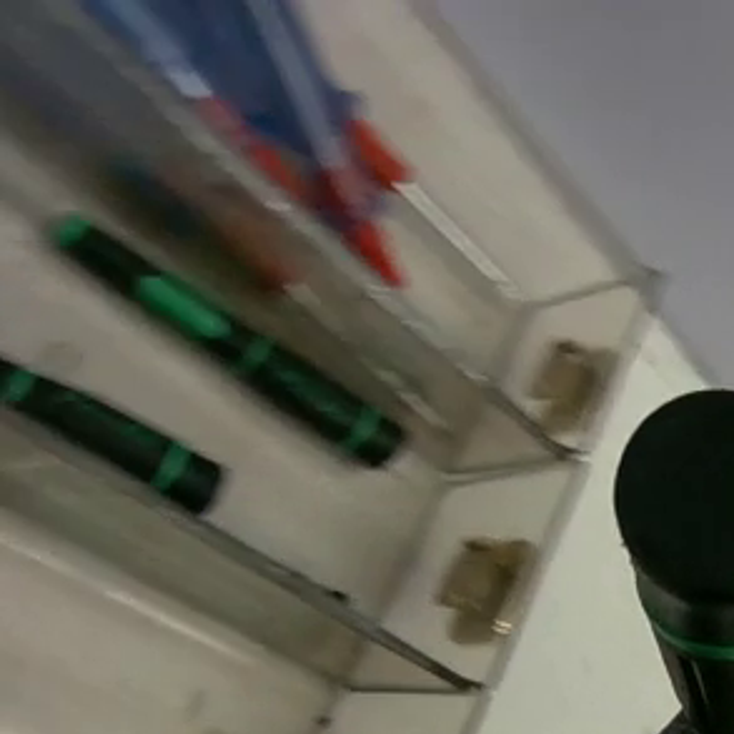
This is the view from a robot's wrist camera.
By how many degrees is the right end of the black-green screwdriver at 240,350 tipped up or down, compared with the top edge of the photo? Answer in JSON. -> {"direction": "down", "degrees": 36}
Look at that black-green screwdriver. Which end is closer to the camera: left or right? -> Left.
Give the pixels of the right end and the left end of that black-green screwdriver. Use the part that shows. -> 390,459 and 57,219
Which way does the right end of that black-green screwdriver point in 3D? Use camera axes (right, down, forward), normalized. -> x=0.75, y=0.60, z=0.28
